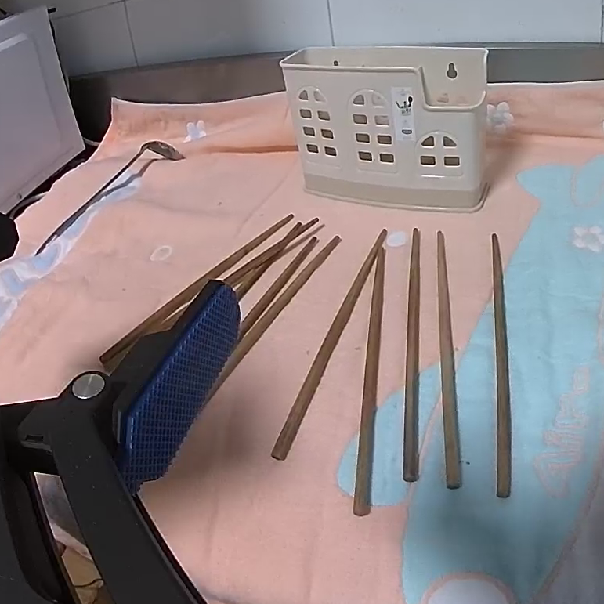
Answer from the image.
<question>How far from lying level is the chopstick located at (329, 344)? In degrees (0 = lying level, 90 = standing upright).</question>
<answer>0 deg</answer>
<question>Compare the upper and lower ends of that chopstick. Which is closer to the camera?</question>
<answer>Lower</answer>
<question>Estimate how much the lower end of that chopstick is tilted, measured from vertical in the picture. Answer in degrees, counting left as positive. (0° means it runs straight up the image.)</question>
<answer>25</answer>
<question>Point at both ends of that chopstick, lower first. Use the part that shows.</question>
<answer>(275, 458) and (384, 229)</answer>
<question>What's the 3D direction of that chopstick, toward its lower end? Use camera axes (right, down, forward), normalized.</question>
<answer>x=-0.40, y=0.69, z=-0.60</answer>
